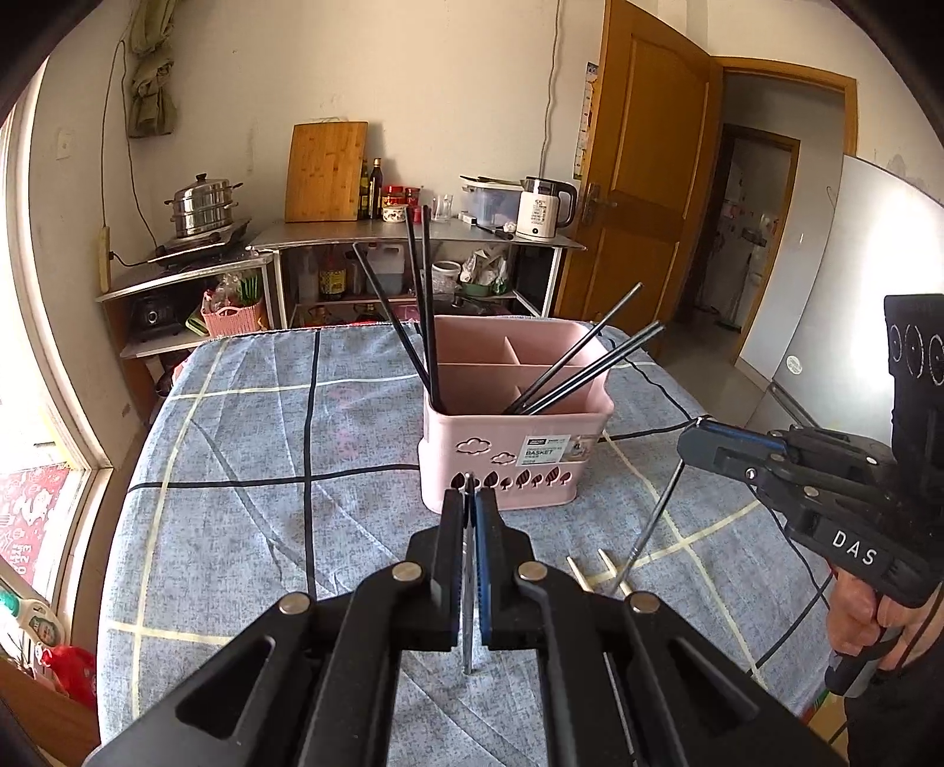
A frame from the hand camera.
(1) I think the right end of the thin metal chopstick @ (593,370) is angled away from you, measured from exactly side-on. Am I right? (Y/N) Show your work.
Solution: Ends: right (662,323); left (523,416)
Axis, left to right (right, down, forward): (0.67, -0.52, -0.53)
Result: N
